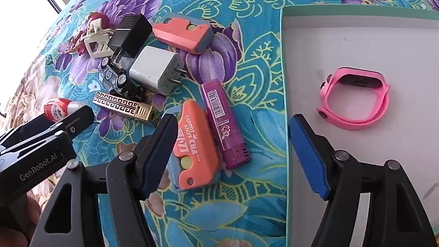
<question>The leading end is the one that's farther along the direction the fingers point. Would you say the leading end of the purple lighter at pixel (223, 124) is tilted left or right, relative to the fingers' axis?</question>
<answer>left</answer>
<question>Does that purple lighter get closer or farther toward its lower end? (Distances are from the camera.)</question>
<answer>closer</answer>
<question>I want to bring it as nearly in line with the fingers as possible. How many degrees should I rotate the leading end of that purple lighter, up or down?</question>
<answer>turn it down by 35 degrees</answer>
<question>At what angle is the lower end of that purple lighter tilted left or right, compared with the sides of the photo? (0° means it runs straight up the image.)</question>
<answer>right by 18 degrees</answer>
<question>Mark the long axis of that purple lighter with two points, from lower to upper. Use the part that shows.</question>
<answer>(238, 167) and (209, 80)</answer>
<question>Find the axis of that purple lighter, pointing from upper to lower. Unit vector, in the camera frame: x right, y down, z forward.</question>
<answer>(0.28, 0.88, -0.39)</answer>
